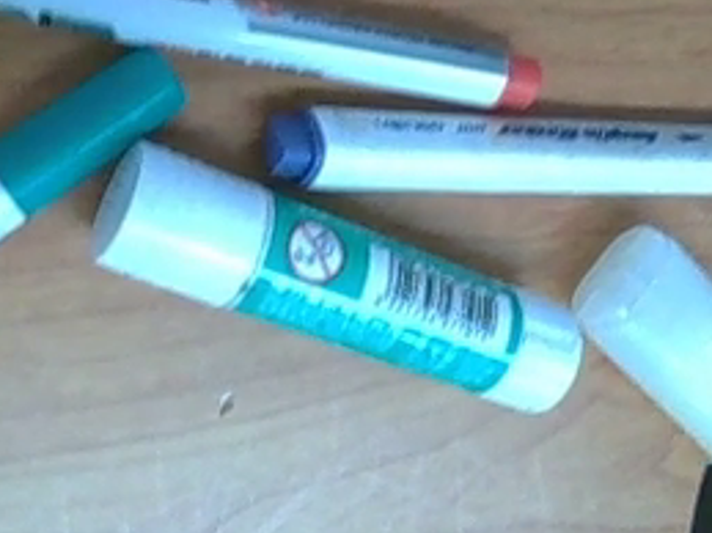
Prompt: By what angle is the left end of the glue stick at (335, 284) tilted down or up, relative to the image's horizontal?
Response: Up by 20 degrees.

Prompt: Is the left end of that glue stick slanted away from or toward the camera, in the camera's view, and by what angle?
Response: Toward by 26 degrees.

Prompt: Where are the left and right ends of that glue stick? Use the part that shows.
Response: (104, 198) and (576, 372)

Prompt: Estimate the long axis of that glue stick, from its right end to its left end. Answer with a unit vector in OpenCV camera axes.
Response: [-0.85, -0.32, -0.43]

